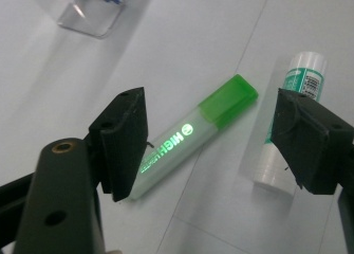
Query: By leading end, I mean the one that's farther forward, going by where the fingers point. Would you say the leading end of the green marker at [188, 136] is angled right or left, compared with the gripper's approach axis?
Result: right
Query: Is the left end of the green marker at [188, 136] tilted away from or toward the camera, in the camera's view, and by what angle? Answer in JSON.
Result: {"direction": "toward", "degrees": 4}
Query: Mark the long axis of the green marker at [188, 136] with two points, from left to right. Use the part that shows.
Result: [124, 191] and [249, 84]
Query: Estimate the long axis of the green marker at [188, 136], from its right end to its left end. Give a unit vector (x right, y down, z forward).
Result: [-0.76, 0.64, -0.05]
